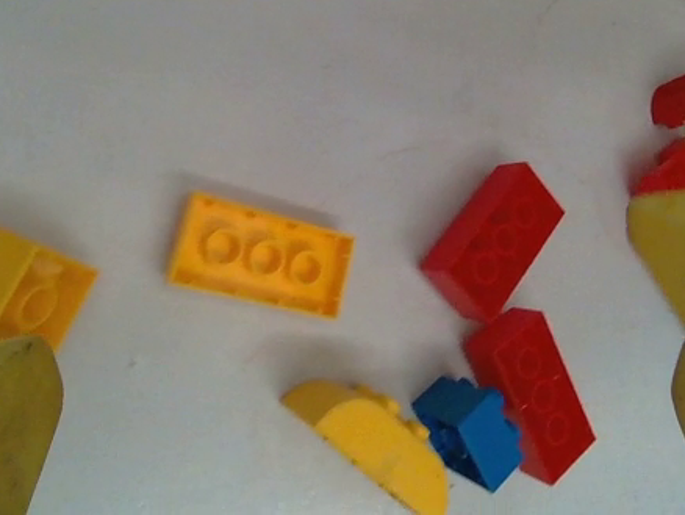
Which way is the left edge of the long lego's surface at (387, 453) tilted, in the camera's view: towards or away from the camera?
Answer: towards the camera
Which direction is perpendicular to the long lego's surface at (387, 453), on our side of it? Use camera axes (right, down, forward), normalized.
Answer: (0.44, 0.04, -0.90)
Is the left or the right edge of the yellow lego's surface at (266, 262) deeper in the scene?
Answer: the right edge
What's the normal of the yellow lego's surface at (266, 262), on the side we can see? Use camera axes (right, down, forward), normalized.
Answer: (0.46, 0.04, -0.89)
